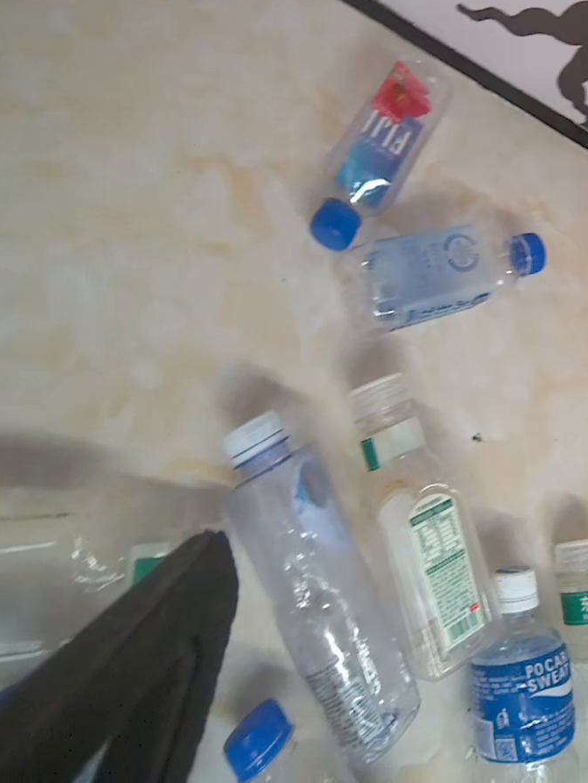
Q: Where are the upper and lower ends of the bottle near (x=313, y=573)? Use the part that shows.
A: (x=241, y=425) and (x=394, y=742)
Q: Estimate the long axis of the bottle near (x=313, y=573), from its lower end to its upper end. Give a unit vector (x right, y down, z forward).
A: x=-0.48, y=-0.88, z=0.08
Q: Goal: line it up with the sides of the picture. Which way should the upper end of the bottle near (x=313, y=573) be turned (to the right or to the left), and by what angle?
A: turn it right by 26°
